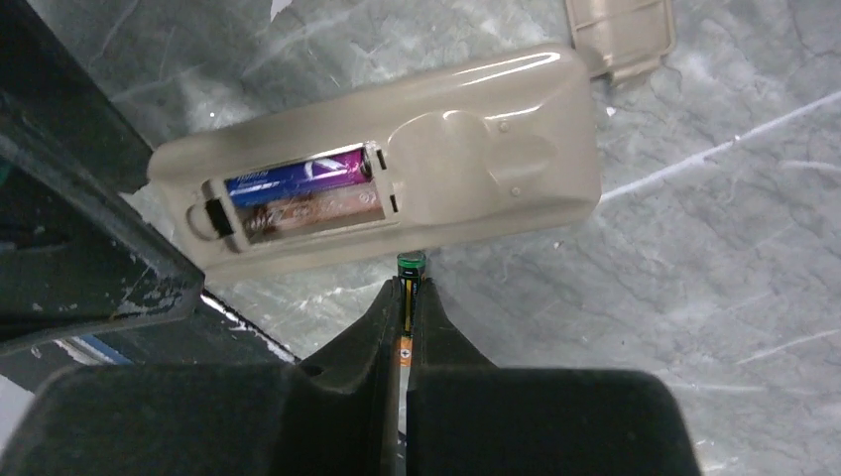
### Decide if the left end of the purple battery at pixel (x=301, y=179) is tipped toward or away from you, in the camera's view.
Away from me

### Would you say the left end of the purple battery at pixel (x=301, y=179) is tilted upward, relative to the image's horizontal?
No

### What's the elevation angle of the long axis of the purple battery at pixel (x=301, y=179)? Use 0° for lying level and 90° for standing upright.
1°

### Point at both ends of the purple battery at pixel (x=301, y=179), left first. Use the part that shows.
(x=228, y=194) and (x=369, y=165)

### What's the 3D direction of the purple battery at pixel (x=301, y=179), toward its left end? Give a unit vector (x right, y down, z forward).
(-0.96, 0.15, 0.23)

